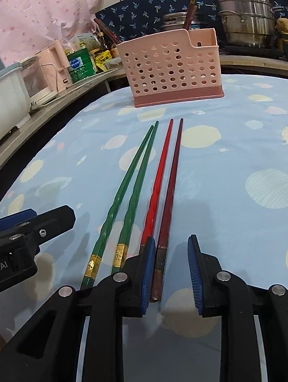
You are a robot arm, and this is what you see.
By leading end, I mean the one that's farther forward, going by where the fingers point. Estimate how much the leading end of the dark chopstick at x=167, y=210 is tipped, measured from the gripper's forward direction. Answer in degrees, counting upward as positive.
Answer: 35
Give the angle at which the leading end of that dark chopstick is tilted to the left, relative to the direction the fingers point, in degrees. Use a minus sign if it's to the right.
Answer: -8
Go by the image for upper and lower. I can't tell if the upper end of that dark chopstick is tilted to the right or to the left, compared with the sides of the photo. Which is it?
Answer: To the right.
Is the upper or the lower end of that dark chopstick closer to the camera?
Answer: The lower end.
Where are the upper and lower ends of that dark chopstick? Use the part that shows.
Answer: x=181, y=118 and x=154, y=302
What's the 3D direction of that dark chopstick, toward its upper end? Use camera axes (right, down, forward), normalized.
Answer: [0.21, -0.74, 0.65]
